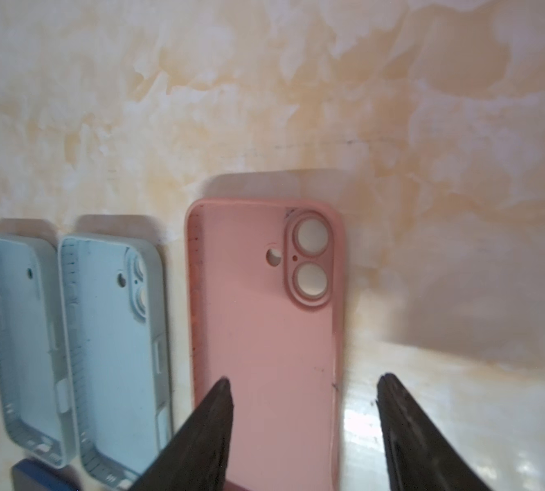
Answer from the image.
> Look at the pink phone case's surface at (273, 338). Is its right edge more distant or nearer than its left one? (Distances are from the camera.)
Nearer.
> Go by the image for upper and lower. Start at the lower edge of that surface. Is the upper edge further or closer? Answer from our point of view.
Closer.
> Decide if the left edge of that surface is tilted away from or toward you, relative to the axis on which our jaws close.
Away from me.
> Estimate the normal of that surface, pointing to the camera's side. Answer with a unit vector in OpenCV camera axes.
(-0.45, 0.16, -0.88)
